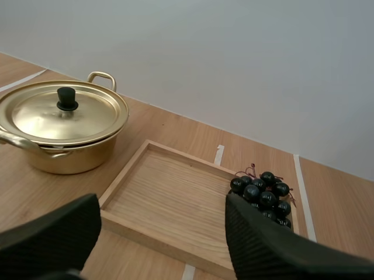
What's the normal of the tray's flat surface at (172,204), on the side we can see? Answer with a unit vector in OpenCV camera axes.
x=0.21, y=-0.77, z=-0.60
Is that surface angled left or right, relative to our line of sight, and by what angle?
Right by 12 degrees.
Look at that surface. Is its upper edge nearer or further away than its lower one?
Further away.
